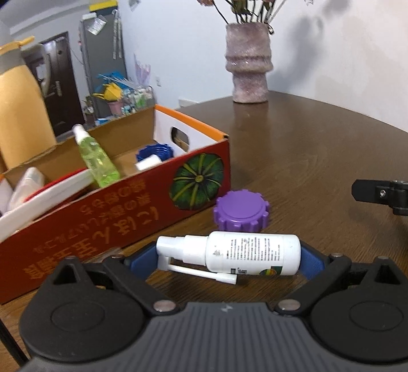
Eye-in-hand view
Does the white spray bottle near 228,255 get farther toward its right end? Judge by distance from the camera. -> no
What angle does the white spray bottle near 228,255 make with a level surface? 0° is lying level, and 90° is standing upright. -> 3 degrees
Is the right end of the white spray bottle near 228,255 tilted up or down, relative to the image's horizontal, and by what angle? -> 2 degrees down
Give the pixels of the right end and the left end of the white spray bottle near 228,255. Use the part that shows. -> 301,255 and 155,249
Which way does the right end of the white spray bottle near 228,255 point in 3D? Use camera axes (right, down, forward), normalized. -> (0.96, -0.01, -0.27)
